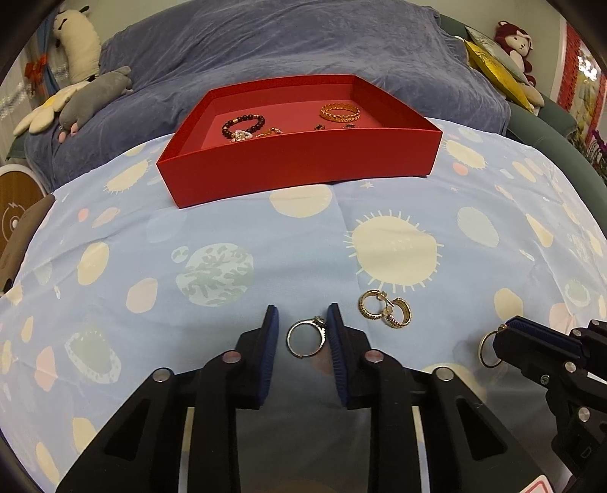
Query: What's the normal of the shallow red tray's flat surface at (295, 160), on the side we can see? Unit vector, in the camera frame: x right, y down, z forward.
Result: [0.16, 0.78, -0.60]
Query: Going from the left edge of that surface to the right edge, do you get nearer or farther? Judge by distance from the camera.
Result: Farther.
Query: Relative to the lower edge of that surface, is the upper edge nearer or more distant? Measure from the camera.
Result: Nearer.
